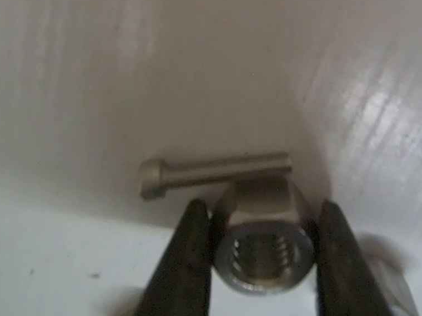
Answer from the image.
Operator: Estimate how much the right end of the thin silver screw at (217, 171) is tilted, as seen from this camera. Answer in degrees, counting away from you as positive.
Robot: -7
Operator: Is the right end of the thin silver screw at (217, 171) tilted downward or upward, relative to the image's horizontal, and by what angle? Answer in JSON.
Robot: {"direction": "up", "degrees": 8}
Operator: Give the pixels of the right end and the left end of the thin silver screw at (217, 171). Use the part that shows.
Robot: (291, 161) and (139, 181)
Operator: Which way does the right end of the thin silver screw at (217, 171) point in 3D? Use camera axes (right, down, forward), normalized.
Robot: [0.99, -0.09, -0.13]
